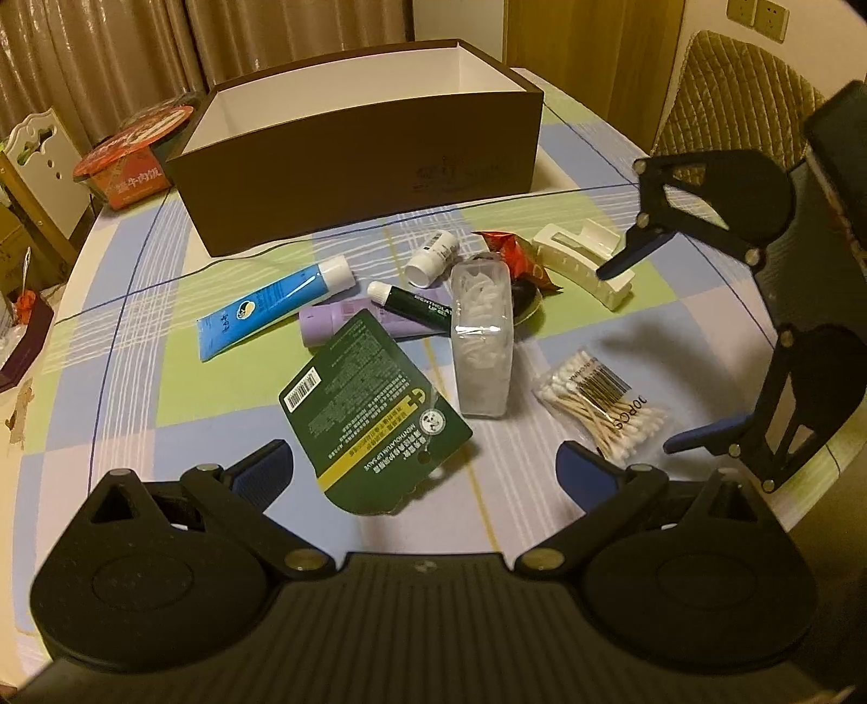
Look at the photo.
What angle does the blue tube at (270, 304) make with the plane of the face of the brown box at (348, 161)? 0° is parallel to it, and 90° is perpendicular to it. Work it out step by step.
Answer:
Ends: right (349, 267); left (192, 344)
Axis, left to right (right, down, forward): [0.92, -0.40, 0.05]
Other normal: [0.25, 0.80, -0.55]
Result: 7 degrees.
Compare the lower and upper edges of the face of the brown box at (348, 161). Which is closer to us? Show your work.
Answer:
Normal (right, down, forward): [0.25, 0.80, -0.55]
Result: Upper.
